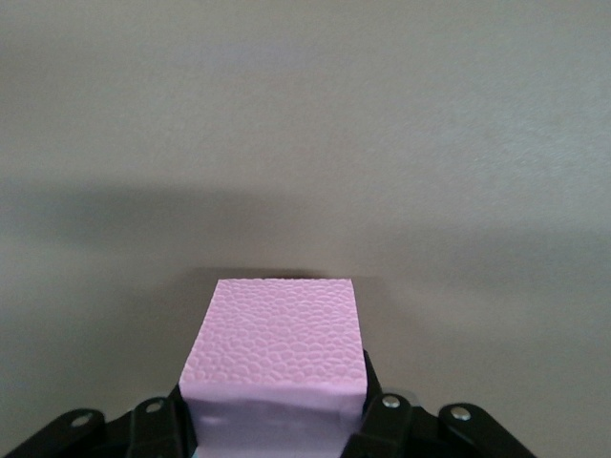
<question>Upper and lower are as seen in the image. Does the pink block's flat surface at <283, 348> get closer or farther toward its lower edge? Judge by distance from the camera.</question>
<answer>closer</answer>
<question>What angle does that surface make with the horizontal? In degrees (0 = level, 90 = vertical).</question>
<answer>73°</answer>
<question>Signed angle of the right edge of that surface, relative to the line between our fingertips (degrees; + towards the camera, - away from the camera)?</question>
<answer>-1</answer>
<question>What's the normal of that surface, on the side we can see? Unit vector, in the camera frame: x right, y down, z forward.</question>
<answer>x=0.00, y=-0.91, z=-0.42</answer>
